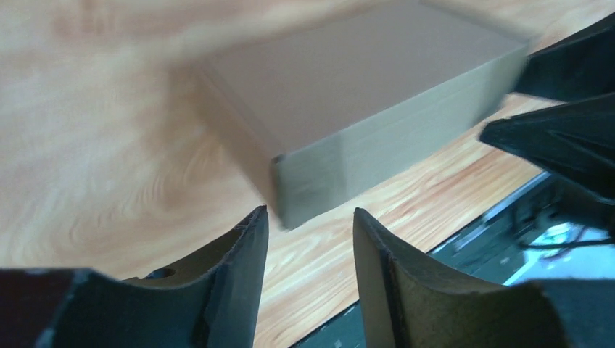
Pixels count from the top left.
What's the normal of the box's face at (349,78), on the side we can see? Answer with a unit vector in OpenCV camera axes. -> x=-0.05, y=-0.69, z=-0.72
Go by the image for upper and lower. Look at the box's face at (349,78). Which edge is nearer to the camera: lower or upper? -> the lower edge
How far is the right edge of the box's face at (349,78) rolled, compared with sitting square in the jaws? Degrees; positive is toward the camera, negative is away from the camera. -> 3
